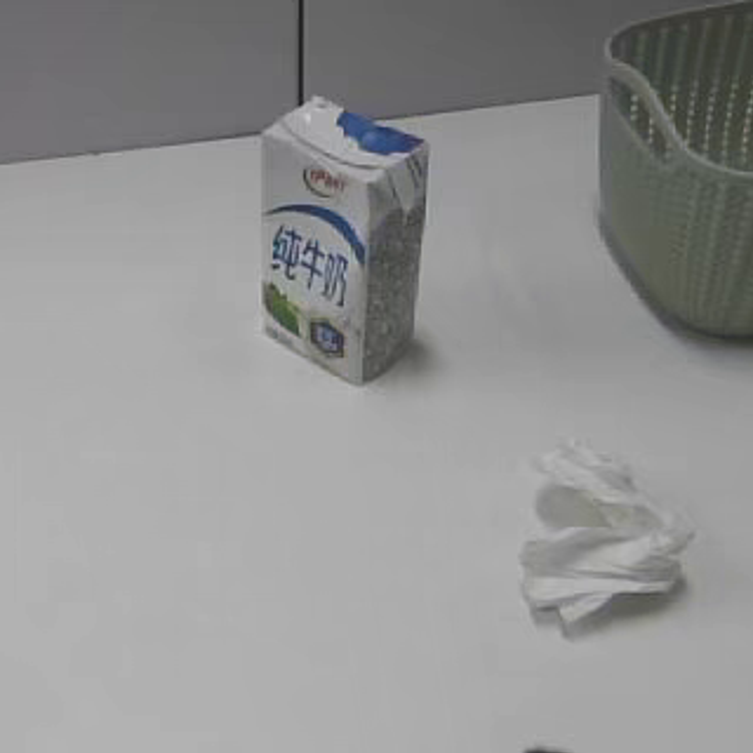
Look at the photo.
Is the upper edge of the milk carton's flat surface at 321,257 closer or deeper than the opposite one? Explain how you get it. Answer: Normal (right, down, forward): (-0.67, 0.44, -0.61)
Result: Closer.
